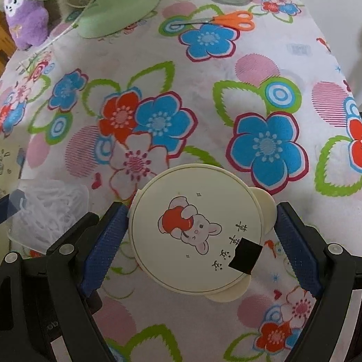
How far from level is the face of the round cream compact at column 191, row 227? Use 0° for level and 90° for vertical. 6 deg
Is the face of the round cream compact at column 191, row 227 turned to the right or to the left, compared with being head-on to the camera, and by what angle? 5 deg left
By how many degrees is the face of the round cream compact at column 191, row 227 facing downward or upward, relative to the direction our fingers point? 33 deg up
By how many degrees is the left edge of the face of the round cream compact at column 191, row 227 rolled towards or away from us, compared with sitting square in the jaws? 2 deg away
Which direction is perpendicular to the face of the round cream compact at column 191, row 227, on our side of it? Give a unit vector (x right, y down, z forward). [-0.13, -0.17, -0.98]
